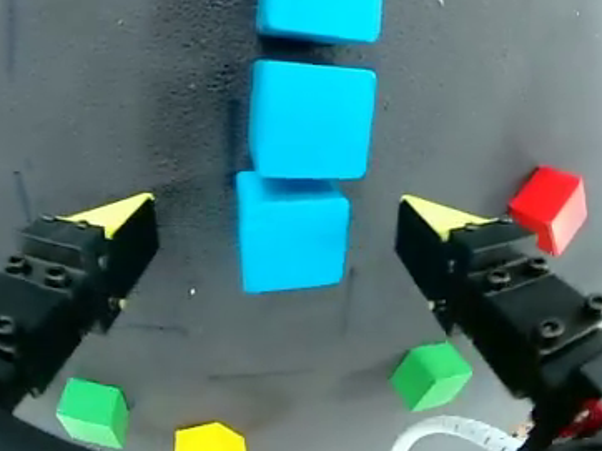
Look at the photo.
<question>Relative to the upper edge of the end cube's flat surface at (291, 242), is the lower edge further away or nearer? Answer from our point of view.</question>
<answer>further away</answer>
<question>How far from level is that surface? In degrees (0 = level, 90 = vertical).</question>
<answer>1 degree</answer>
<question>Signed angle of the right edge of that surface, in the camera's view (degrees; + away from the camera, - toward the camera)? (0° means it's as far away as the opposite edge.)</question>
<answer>13</answer>
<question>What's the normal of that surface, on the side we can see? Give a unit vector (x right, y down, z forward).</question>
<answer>x=0.22, y=0.44, z=-0.87</answer>
